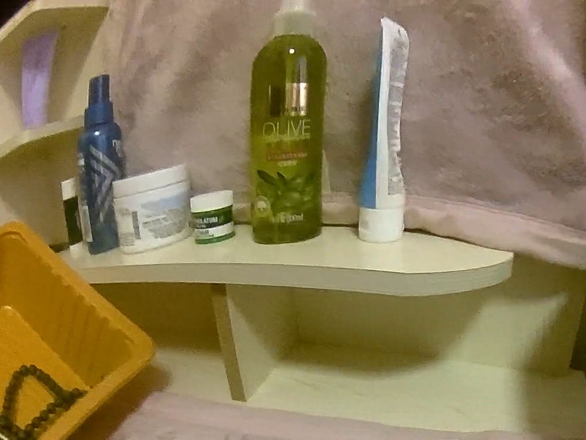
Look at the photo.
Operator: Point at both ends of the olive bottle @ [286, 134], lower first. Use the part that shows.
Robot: [286, 243] and [294, 28]
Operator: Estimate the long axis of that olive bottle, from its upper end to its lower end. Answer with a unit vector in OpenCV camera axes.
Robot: (0.05, 0.99, 0.11)
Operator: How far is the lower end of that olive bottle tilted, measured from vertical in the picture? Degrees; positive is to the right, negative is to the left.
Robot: -2
